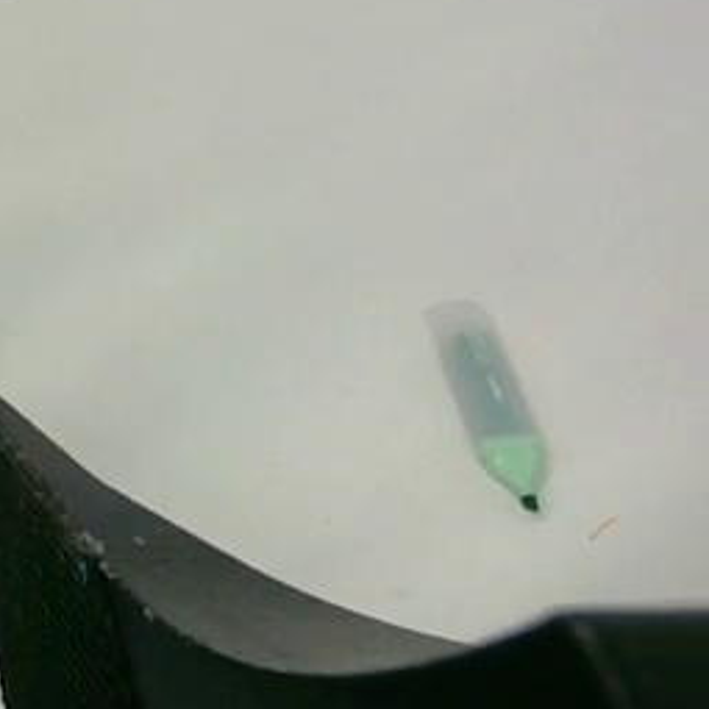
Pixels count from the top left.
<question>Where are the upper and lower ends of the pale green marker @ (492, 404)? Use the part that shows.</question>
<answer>(451, 302) and (536, 510)</answer>
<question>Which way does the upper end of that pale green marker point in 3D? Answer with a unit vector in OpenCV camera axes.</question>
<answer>(-0.20, -0.76, 0.62)</answer>
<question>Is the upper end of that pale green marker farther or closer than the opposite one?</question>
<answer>farther</answer>
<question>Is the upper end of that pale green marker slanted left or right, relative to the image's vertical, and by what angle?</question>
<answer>22 deg left</answer>
